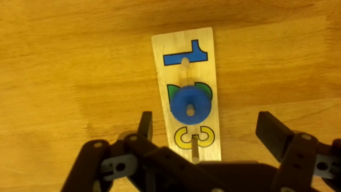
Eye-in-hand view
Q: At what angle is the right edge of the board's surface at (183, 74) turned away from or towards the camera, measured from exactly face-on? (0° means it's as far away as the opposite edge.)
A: Towards by 2 degrees.
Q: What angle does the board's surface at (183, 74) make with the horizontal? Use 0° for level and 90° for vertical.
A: 1 degree.
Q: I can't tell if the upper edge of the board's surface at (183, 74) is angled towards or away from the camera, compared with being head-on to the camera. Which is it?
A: Towards.
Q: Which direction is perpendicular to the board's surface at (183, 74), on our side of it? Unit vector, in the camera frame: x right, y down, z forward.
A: x=-0.09, y=0.33, z=-0.94
